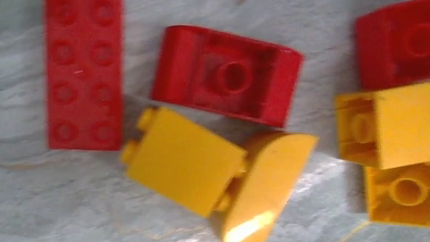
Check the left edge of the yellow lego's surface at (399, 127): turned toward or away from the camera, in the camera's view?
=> Toward
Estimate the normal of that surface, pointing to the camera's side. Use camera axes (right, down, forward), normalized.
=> [0.18, 0.04, -0.98]
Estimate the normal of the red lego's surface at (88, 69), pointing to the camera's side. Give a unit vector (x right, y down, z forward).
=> [0.22, 0.04, -0.97]
